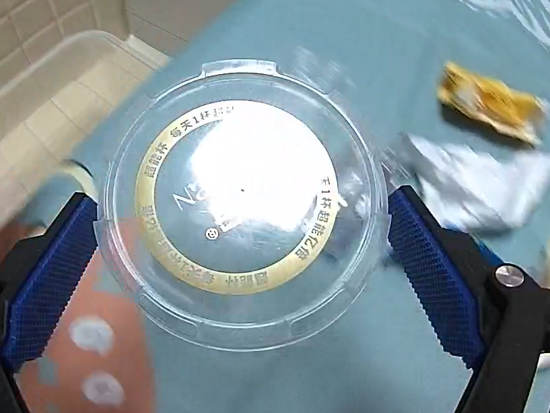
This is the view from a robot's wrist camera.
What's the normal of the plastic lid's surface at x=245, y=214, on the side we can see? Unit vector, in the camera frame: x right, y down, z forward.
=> [0.04, -0.17, -0.98]
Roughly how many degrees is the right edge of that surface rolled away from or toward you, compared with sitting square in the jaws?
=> 2 degrees toward me
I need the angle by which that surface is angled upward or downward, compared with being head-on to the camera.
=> 9 degrees upward
